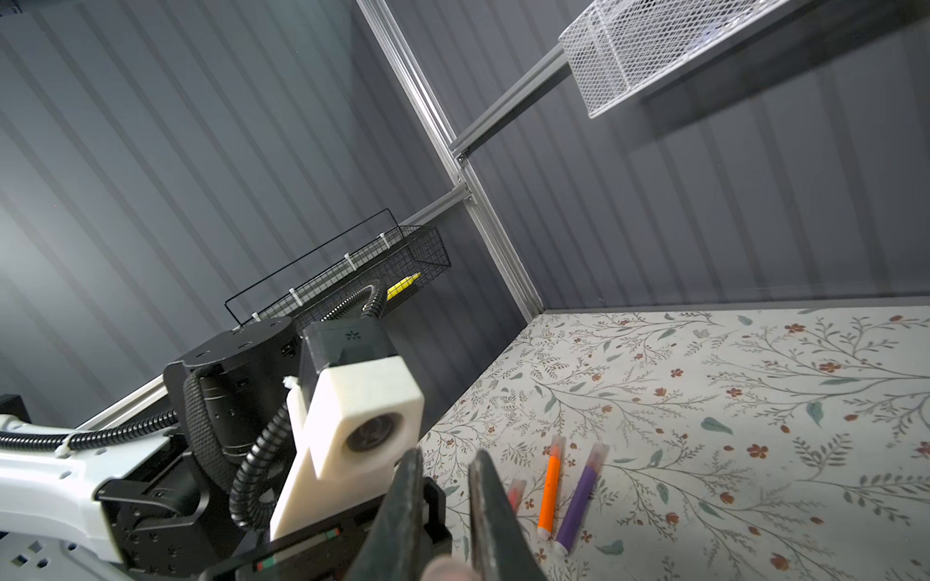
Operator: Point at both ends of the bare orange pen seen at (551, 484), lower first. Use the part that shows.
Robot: (542, 540) and (558, 435)
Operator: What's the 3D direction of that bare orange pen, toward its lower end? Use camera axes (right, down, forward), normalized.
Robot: (-0.36, 0.44, -0.82)
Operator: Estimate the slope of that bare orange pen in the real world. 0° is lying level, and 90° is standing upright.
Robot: 1 deg.
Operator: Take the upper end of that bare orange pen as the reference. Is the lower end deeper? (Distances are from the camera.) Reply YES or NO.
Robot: NO
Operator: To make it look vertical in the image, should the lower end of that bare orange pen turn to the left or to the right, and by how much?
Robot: Turn it right by 9 deg.
